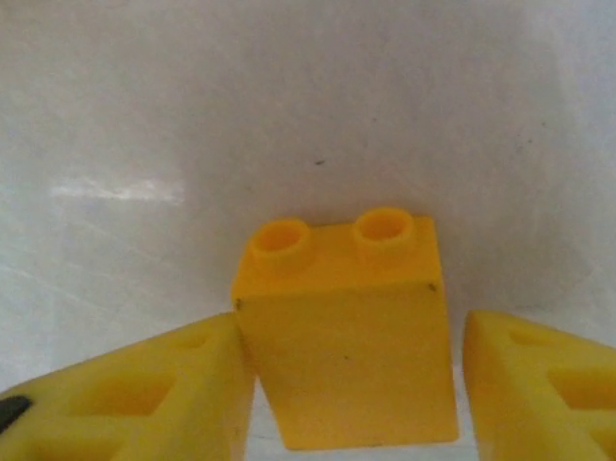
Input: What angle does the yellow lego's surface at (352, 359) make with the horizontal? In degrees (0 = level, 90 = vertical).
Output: 1°
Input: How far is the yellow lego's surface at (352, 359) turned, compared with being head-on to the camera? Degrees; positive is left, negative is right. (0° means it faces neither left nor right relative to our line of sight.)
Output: 4
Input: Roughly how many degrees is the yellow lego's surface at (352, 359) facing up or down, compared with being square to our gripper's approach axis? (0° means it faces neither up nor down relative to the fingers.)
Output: 1° down
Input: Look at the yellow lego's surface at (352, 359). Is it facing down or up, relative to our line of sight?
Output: down
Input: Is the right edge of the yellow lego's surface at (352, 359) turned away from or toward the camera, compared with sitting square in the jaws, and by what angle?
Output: 2° toward
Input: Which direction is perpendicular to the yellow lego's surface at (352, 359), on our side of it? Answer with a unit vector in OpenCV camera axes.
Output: x=-0.11, y=0.60, z=-0.80
